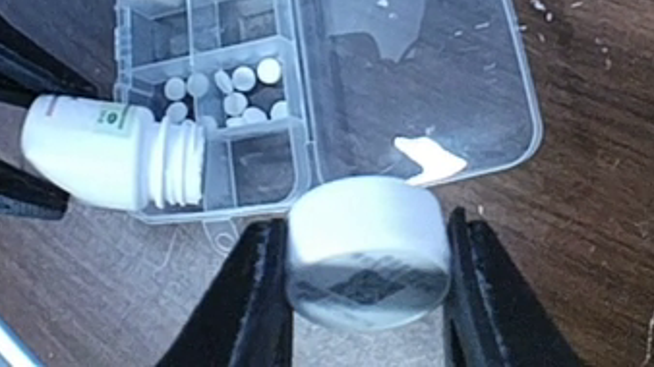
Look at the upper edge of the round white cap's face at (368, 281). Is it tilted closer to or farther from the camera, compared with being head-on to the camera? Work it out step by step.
Normal (right, down, forward): x=0.00, y=0.72, z=-0.69
Result: closer to the camera

